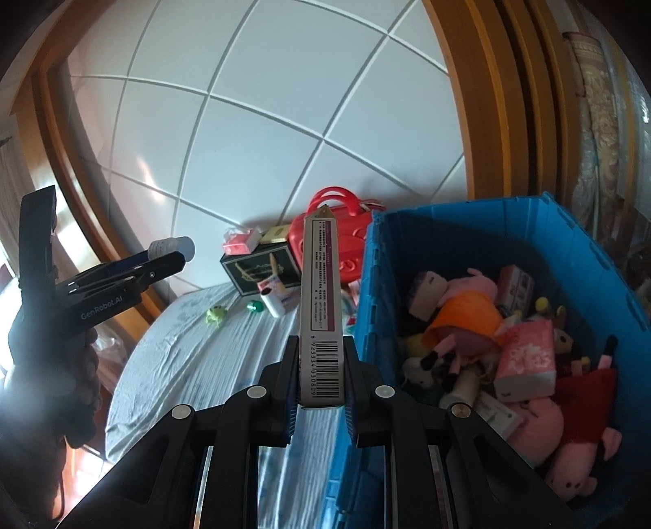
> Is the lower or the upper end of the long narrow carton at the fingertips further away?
upper
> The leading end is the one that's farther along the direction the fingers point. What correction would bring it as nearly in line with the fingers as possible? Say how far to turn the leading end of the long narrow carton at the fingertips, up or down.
turn it 44 degrees down
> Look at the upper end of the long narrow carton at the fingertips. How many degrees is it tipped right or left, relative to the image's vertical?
2 degrees left
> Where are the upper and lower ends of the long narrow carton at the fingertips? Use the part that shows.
(315, 207) and (323, 407)
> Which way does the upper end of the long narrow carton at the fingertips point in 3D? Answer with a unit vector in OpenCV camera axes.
(-0.05, -0.83, 0.56)
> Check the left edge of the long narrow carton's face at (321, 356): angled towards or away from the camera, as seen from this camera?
away
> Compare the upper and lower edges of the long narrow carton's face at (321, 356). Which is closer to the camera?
lower
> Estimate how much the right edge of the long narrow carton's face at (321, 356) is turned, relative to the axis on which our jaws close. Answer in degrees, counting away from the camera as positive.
-11
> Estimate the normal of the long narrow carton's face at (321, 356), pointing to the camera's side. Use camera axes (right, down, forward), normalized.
(-0.17, -0.60, -0.78)
